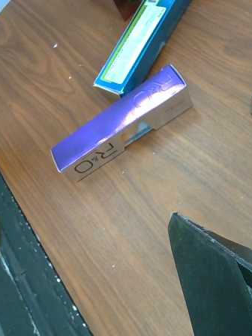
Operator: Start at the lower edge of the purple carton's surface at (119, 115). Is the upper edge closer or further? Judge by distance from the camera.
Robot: Further
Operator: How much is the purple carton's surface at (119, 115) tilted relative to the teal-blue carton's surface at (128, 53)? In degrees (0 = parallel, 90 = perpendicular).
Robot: 1°
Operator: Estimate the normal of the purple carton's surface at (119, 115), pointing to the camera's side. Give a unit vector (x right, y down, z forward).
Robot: x=-0.33, y=-0.32, z=-0.89
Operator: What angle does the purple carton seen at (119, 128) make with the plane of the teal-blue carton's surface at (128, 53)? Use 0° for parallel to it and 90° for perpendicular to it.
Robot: 1°
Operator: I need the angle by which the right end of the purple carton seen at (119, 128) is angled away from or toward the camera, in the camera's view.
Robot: 5° toward
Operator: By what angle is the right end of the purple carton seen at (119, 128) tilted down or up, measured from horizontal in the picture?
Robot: 36° up
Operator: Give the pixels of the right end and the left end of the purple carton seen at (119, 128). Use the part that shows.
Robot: (184, 81) and (59, 171)
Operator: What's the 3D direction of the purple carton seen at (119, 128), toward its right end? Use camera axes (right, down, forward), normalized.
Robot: x=0.82, y=-0.55, z=-0.13
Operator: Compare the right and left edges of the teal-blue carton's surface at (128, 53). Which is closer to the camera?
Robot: Right
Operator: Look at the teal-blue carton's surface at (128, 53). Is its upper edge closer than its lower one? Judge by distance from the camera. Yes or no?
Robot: No
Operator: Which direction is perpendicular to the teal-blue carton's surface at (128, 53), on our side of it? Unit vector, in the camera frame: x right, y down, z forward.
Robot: x=-0.34, y=-0.31, z=-0.89
